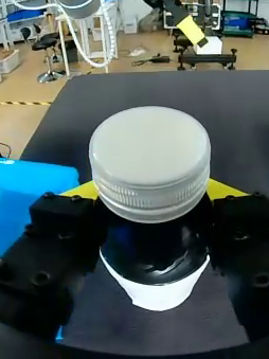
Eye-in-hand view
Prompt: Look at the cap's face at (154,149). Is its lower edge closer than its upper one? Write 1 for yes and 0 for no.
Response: 1

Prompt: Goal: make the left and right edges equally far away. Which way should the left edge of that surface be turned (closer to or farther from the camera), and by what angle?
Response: Turn it closer to the camera by 2 deg.

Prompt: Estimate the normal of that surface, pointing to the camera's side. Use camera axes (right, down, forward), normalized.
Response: [-0.09, -0.53, -0.85]

